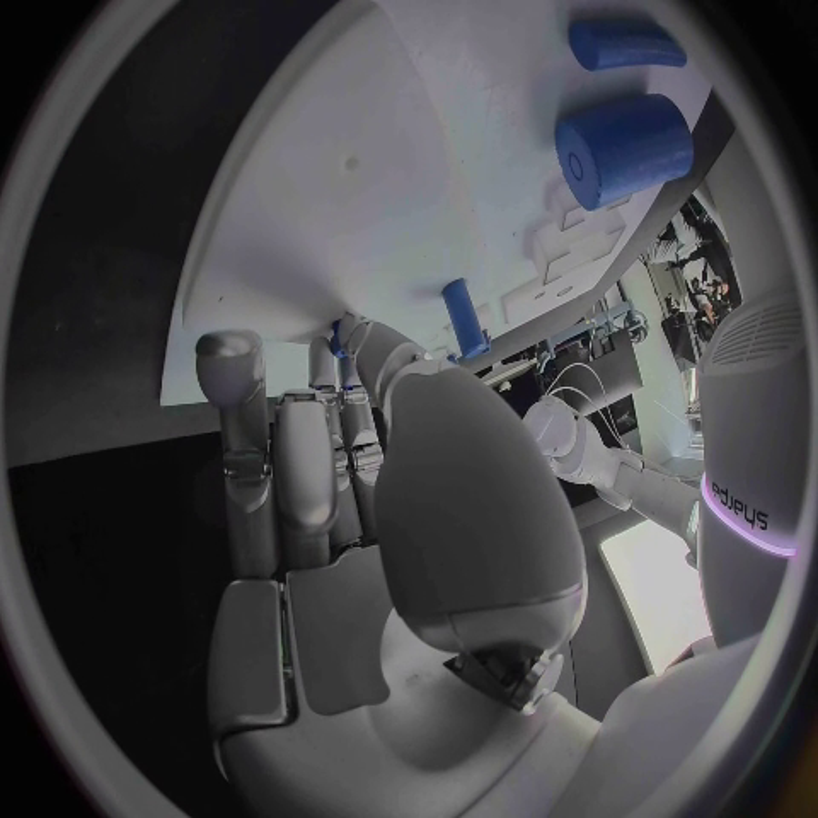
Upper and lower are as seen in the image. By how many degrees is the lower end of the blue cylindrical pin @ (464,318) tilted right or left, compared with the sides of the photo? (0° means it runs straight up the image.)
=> 18 deg right
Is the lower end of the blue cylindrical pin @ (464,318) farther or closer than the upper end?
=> Closer
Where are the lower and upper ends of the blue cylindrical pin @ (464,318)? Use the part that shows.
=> (476,355) and (451,282)
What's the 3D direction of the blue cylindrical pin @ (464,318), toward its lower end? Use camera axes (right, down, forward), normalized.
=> [0.31, 0.95, -0.08]
